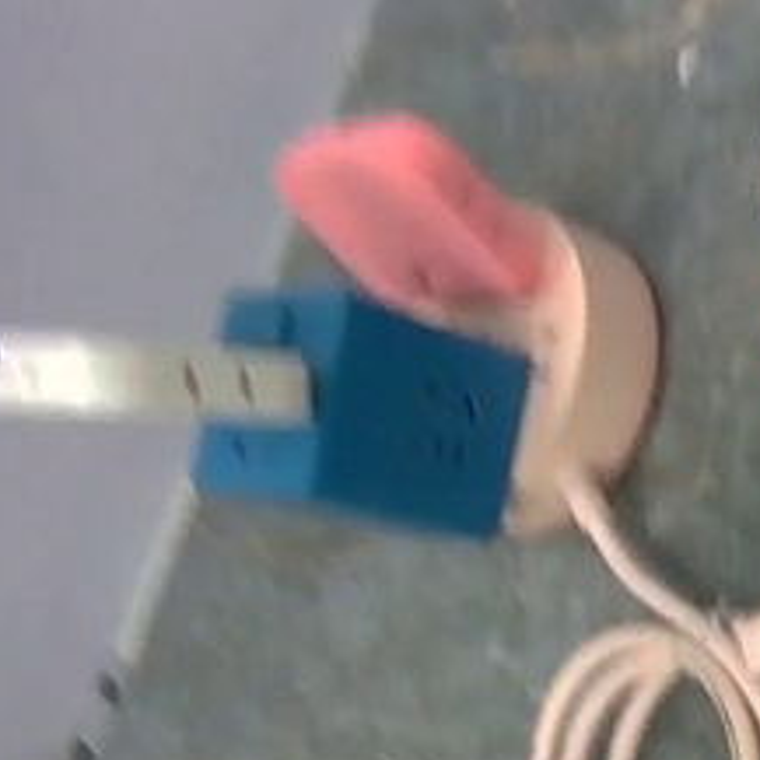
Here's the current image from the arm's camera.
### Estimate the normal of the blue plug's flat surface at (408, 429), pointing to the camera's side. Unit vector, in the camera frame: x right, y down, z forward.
x=0.56, y=0.03, z=-0.83

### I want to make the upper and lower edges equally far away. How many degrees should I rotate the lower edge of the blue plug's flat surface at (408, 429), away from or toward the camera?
turn it toward the camera by 3 degrees

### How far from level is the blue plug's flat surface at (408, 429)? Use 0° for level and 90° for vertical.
87 degrees

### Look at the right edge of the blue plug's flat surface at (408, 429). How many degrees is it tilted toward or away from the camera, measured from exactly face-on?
away by 35 degrees

